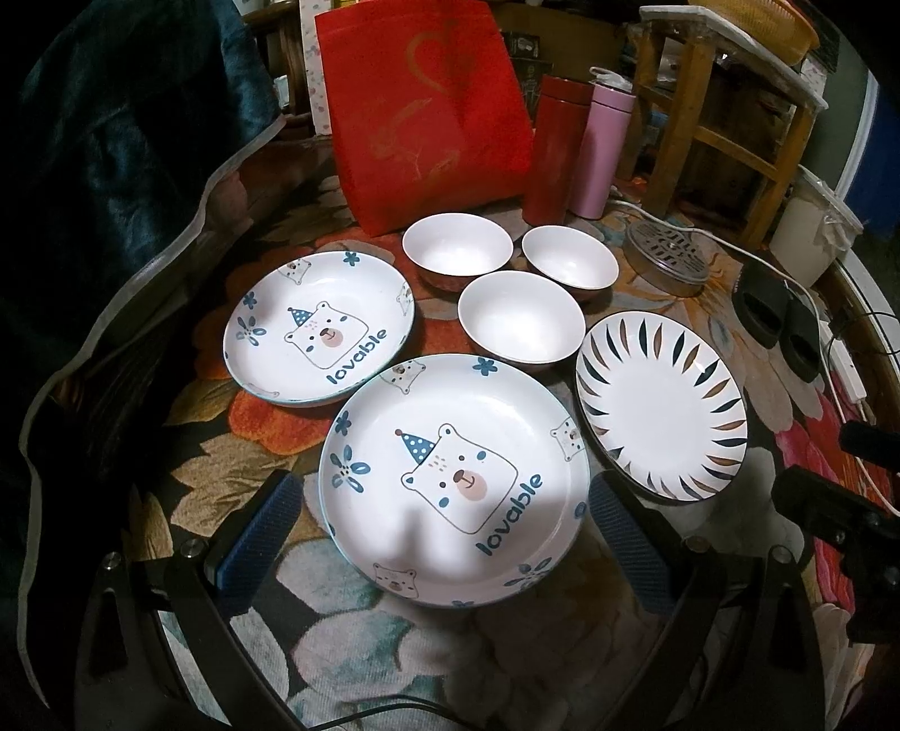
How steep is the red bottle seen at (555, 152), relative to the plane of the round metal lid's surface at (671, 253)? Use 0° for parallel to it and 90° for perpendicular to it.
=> 87 degrees
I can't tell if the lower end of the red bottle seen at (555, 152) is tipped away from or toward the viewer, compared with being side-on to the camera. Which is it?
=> Away
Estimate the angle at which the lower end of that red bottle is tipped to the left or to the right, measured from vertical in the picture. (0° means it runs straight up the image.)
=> 12 degrees left
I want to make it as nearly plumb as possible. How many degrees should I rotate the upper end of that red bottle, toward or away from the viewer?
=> Turn it 1 degree away from the viewer
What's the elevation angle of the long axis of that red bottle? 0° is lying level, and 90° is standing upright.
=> 89 degrees
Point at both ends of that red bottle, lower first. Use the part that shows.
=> (538, 227) and (570, 79)
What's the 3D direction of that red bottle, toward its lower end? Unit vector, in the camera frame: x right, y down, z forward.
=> x=-0.03, y=0.56, z=0.83
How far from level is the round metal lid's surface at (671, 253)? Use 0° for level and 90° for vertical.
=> 2 degrees
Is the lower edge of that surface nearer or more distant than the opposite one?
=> Nearer
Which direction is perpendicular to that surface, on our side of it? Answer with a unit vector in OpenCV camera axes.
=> x=0.02, y=-0.59, z=-0.80
